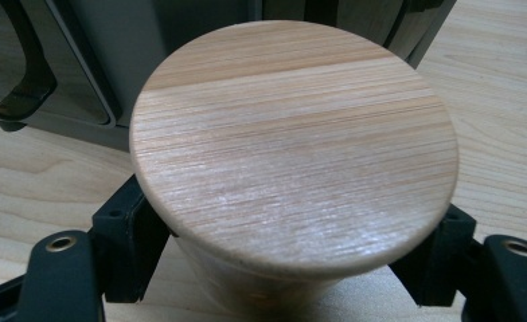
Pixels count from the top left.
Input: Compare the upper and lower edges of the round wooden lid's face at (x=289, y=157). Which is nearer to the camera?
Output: Lower.
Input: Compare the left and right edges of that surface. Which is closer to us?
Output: Left.
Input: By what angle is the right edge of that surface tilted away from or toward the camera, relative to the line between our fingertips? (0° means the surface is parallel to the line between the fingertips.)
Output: Away by 1°.
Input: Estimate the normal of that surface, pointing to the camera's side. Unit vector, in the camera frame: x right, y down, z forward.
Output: x=0.09, y=-0.51, z=-0.85
